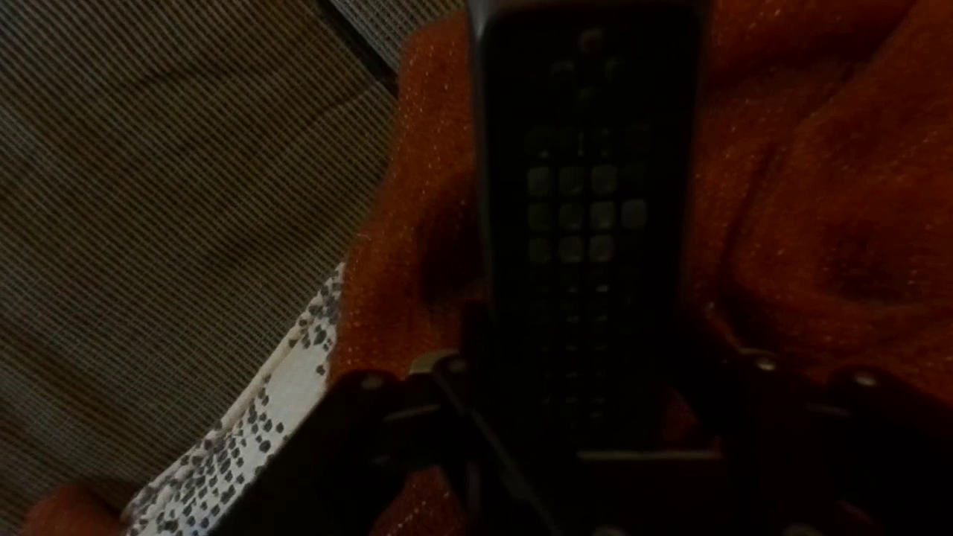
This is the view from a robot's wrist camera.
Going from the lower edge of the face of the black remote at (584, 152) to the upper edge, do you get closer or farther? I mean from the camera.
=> closer
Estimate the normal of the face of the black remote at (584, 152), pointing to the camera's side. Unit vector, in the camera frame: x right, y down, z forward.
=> [-0.03, 0.51, -0.86]
